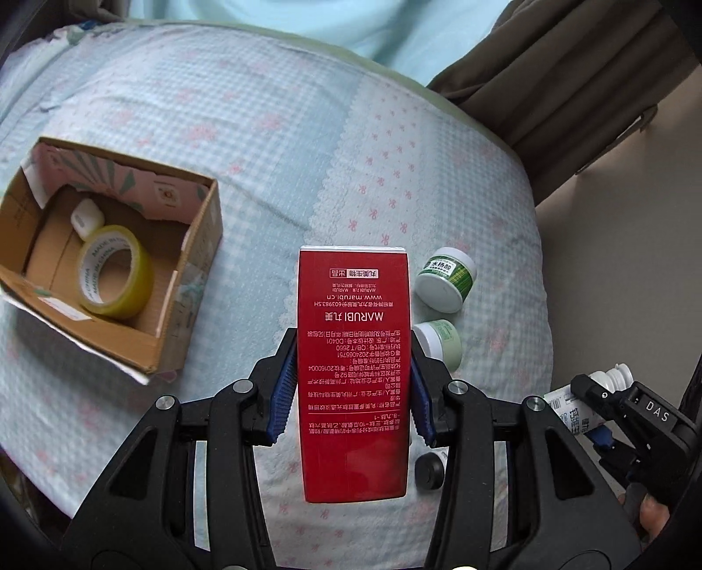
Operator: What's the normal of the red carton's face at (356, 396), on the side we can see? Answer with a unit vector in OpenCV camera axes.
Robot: x=0.10, y=-0.22, z=-0.97
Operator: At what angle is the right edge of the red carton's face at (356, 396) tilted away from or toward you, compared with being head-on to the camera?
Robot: 7 degrees away
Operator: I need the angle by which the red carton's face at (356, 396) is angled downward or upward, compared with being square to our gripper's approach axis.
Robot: 31 degrees up
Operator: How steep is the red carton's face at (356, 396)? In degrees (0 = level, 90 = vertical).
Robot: 14 degrees
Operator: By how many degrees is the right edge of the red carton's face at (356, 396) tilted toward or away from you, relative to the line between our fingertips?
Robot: 5 degrees away
